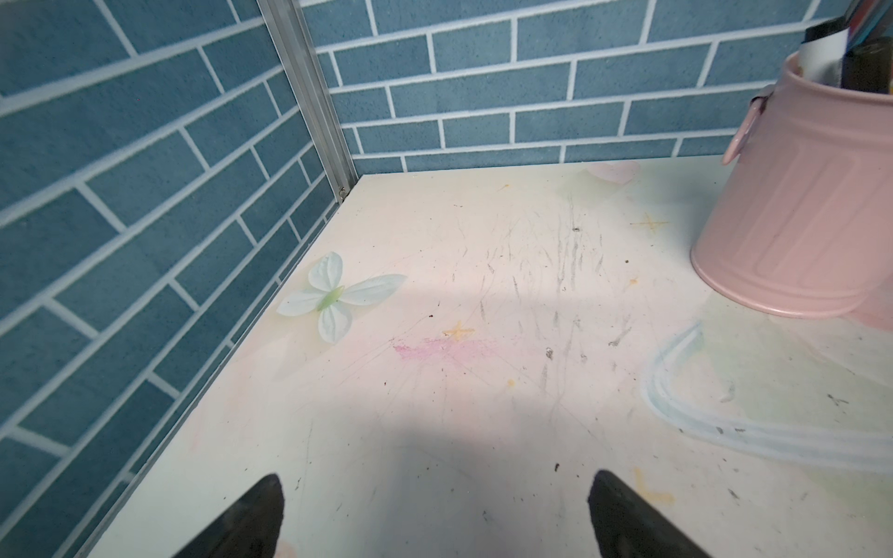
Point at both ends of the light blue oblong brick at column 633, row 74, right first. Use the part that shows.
column 703, row 65 and column 574, row 83
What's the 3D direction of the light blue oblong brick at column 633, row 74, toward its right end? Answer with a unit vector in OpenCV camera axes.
x=0.96, y=0.03, z=-0.27
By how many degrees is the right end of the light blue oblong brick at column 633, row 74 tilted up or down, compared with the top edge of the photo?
8° up
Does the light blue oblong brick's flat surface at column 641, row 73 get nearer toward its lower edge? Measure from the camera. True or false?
false
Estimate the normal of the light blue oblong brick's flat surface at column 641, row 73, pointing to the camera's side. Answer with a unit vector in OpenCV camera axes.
x=-0.22, y=0.67, z=-0.71
